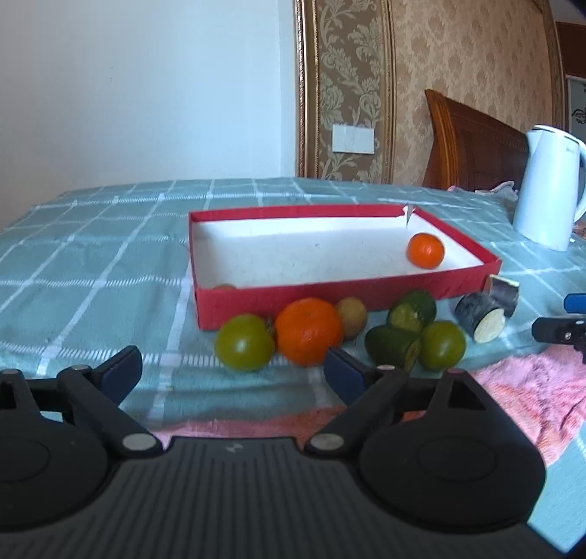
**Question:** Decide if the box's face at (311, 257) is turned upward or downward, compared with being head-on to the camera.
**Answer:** up

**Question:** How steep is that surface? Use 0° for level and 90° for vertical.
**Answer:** 1°

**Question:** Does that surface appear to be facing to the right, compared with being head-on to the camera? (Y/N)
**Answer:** Y

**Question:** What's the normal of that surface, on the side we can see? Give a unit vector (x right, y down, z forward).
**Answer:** [0.08, -0.87, -0.49]

